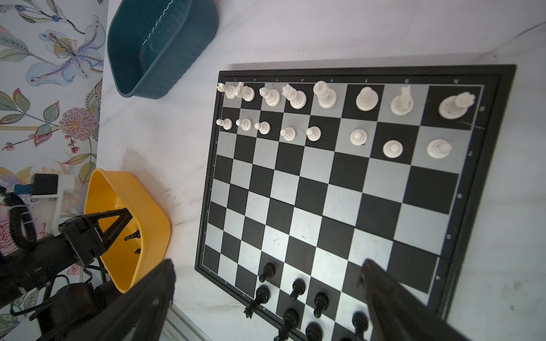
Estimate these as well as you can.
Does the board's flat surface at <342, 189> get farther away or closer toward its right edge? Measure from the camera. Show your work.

Normal (right, down, forward): x=-0.46, y=0.05, z=-0.89
Result: closer

